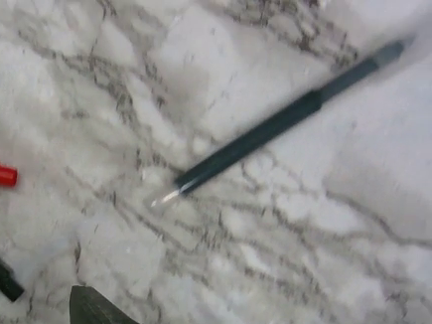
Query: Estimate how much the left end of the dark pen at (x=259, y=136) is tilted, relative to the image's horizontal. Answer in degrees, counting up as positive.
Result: -33
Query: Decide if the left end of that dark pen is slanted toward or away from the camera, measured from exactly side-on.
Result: Toward the camera
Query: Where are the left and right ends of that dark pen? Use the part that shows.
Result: (x=147, y=209) and (x=414, y=35)
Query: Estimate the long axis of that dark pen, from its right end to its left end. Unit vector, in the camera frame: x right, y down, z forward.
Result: (-0.79, 0.54, -0.27)
